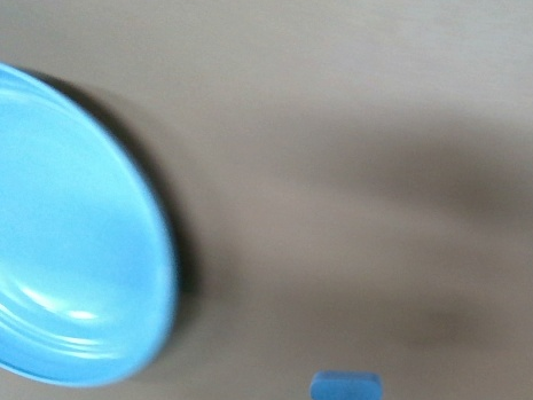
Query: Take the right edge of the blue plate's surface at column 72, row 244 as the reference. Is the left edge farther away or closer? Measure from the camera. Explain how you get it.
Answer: Normal (right, down, forward): x=-0.41, y=0.20, z=-0.89
Result: Farther away.
